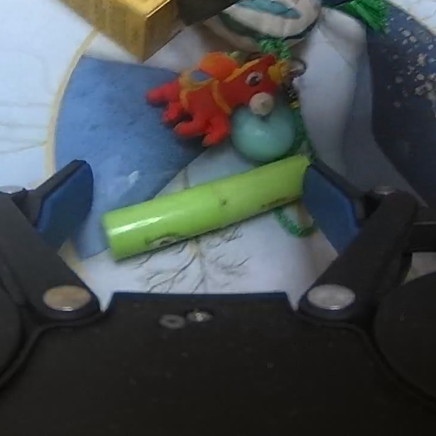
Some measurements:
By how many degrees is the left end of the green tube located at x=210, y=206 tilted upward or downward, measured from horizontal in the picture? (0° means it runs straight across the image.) downward by 18 degrees
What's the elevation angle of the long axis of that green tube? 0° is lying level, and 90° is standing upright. 3 degrees
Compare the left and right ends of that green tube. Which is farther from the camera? the right end
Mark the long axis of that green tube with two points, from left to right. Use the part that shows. x=106, y=237 and x=312, y=169
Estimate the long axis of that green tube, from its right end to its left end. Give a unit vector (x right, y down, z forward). [-0.91, 0.31, -0.27]
